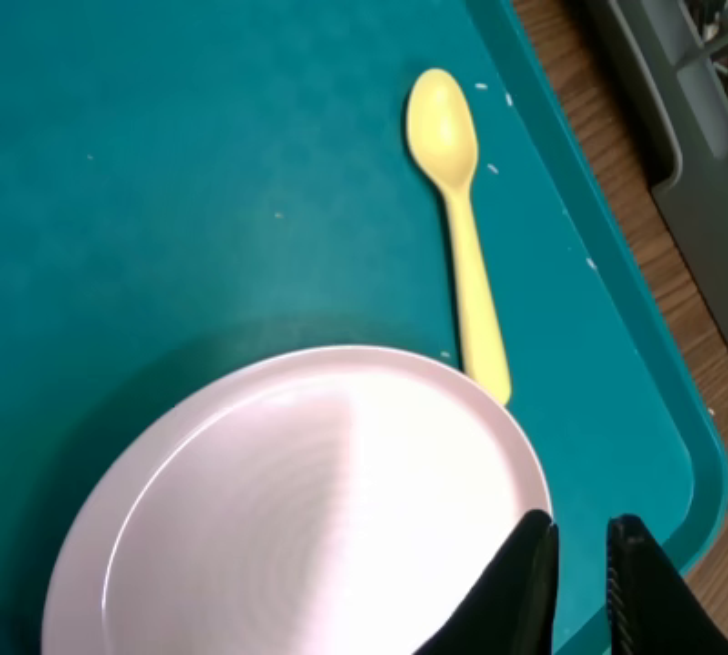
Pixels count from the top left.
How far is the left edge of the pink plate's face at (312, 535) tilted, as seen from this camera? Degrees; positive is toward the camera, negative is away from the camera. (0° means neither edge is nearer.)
8
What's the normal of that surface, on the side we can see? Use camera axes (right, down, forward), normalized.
x=0.19, y=-0.01, z=-0.98
